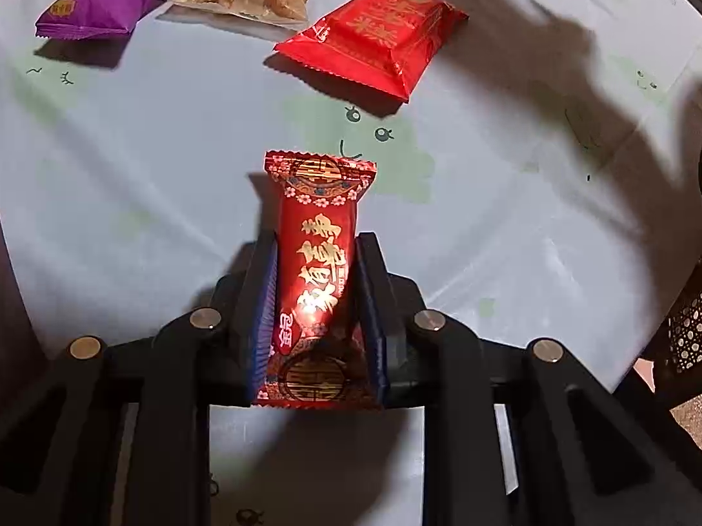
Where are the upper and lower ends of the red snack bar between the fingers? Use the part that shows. 319,152 and 311,407
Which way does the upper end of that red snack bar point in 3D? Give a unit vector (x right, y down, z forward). x=-0.01, y=-0.95, z=0.31
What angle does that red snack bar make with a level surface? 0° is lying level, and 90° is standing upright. 1 deg
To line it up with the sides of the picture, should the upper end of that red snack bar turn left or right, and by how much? Turn it left by 2 deg
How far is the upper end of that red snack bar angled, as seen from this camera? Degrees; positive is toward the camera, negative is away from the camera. -17
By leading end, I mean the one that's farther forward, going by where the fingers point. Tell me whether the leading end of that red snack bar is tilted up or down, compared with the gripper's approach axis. Up
